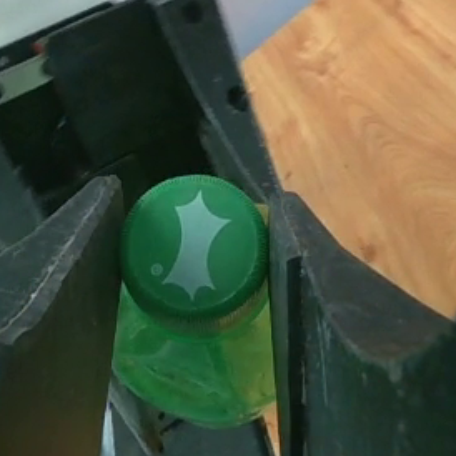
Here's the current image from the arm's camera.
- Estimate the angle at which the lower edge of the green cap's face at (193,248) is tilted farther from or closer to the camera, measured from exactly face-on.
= 10° closer to the camera
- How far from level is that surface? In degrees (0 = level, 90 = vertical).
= 43°
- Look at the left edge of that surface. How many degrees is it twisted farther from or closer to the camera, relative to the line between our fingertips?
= 5° farther from the camera
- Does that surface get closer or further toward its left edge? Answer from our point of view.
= further
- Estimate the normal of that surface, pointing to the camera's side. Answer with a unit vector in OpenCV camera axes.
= [-0.09, -0.20, -0.98]
